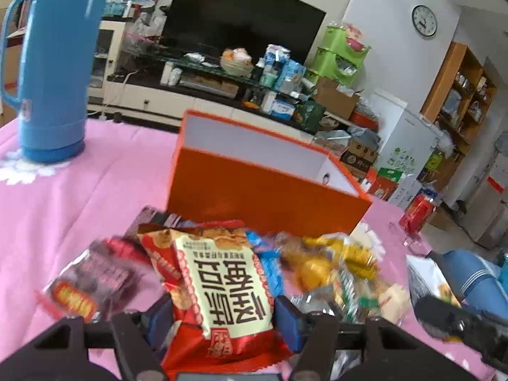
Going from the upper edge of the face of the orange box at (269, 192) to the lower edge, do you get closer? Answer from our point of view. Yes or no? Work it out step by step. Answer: Normal (right, down, forward): x=0.16, y=0.54, z=-0.82
Result: No
